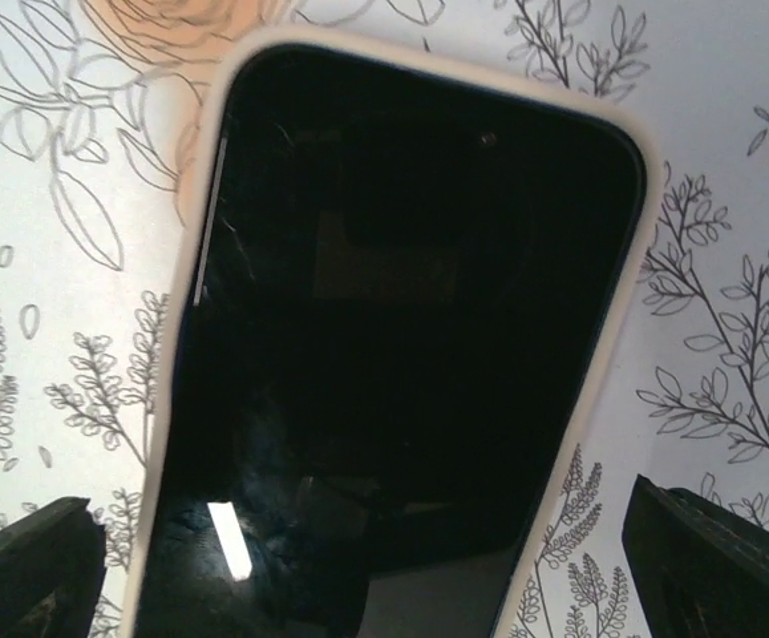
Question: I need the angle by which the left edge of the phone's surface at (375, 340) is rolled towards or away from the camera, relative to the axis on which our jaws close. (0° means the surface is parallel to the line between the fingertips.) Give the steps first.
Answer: Normal (right, down, forward): [0.02, 0.24, -0.97]
Line between the fingertips: [1.00, -0.01, 0.00]
Result: towards the camera by 1°

